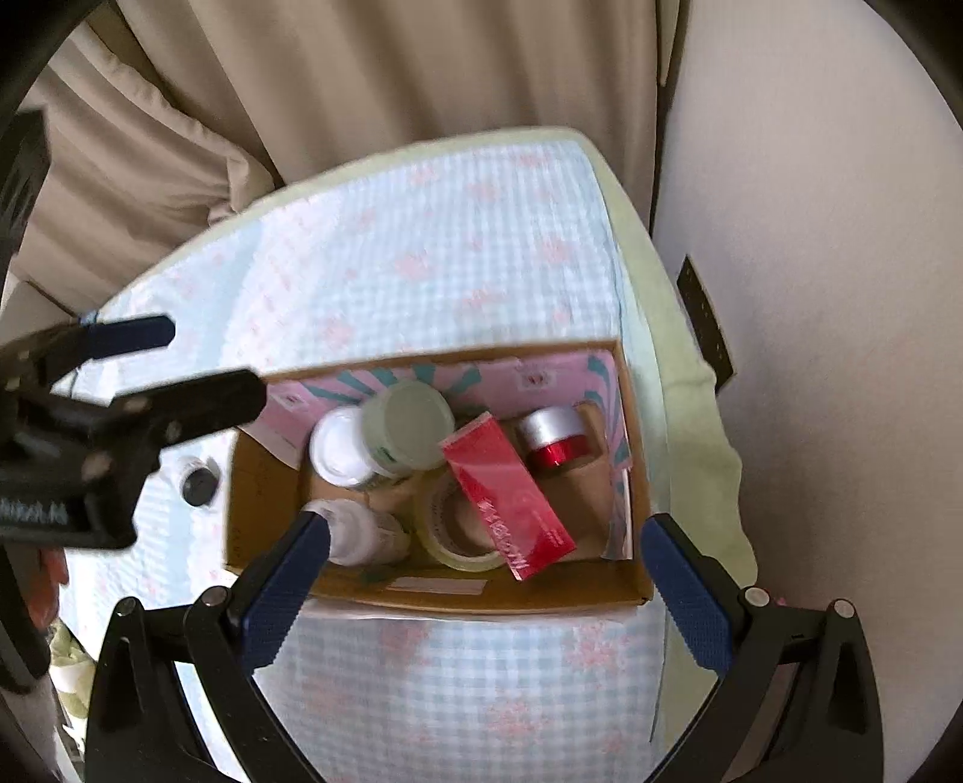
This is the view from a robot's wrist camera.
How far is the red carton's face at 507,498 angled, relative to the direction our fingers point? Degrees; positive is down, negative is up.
-34
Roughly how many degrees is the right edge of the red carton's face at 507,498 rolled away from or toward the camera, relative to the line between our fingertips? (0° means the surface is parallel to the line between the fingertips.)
toward the camera by 10°
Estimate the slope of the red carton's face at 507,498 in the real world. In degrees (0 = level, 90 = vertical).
2°
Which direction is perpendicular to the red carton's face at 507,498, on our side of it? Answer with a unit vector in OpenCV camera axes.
x=-0.18, y=-0.37, z=-0.91
